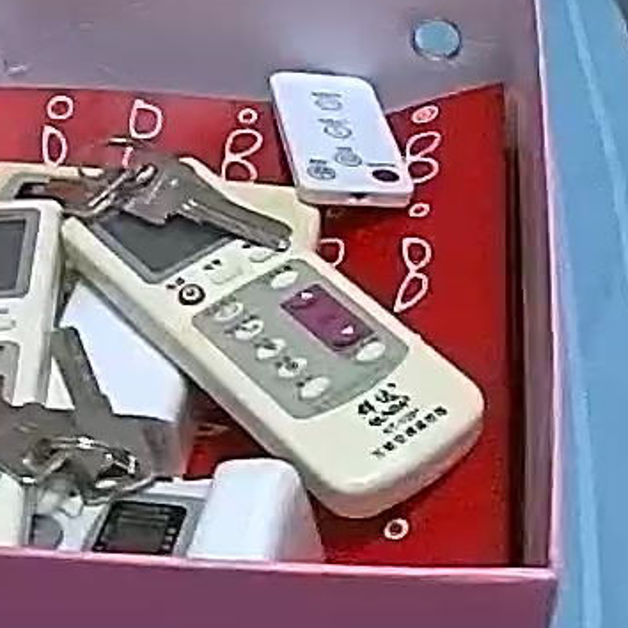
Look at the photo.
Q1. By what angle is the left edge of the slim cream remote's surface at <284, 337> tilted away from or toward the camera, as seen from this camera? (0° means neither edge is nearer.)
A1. 6° away from the camera

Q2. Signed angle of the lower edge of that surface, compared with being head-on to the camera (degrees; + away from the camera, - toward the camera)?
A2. -43

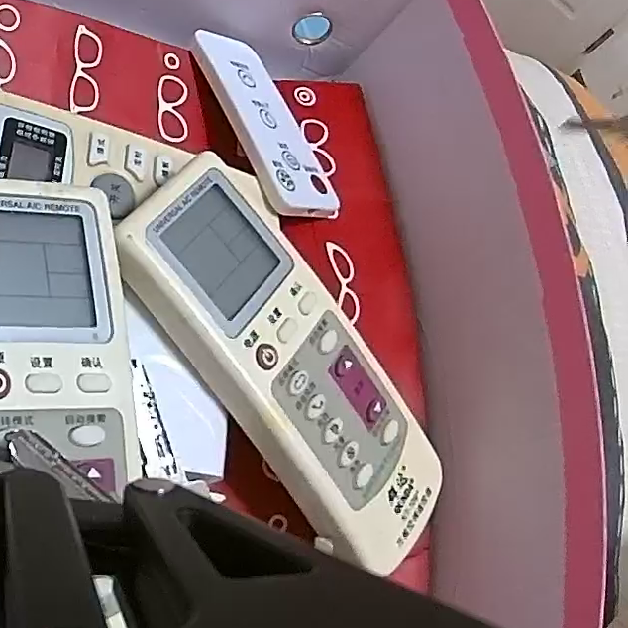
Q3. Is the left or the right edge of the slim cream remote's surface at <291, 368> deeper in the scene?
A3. The right edge

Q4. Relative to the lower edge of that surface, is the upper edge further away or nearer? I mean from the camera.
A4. Further away

